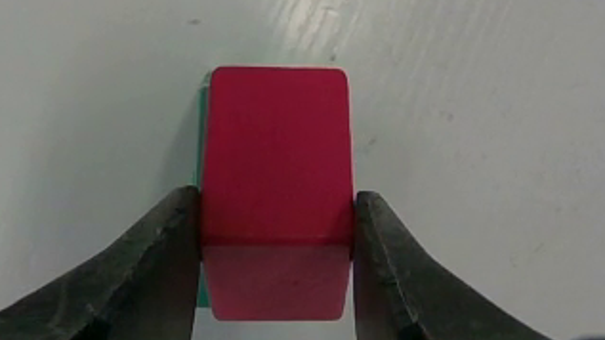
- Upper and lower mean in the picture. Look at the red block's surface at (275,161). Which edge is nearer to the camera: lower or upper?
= lower
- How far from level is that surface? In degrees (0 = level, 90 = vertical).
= 39°
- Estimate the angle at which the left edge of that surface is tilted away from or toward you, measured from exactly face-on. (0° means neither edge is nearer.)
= toward by 1°
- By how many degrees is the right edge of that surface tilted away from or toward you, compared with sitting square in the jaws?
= away by 3°
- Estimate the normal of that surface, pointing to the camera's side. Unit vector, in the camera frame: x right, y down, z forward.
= (0.05, -0.48, -0.88)
